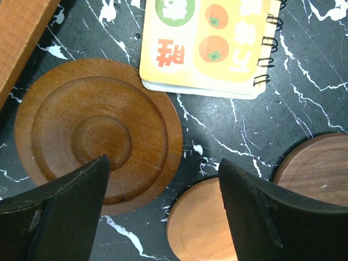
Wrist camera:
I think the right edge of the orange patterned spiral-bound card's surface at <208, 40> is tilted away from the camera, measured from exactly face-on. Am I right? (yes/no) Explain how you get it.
Normal (right, down, forward): [0.12, 0.16, -0.98]
Result: yes
